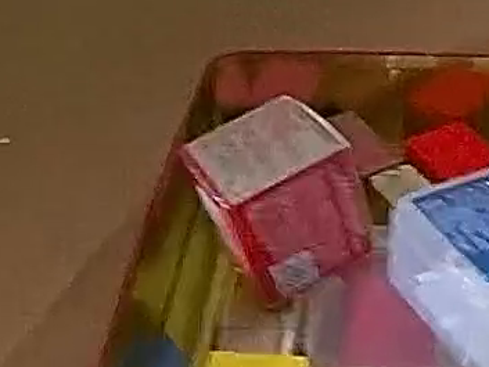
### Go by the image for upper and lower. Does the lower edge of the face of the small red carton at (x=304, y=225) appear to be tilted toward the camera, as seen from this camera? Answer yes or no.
no

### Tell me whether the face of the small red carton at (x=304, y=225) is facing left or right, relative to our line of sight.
right

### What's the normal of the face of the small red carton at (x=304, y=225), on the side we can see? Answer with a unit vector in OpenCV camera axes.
(0.36, 0.43, -0.83)

